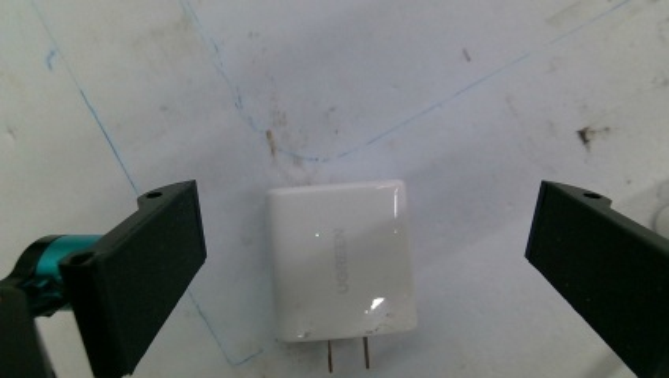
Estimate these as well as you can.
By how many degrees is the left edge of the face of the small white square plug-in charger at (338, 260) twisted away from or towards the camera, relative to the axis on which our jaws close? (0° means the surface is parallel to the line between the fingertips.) 0°
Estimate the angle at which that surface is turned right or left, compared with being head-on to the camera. Right by 1°
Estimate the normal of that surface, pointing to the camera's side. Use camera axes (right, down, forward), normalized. x=0.01, y=-0.11, z=-0.99
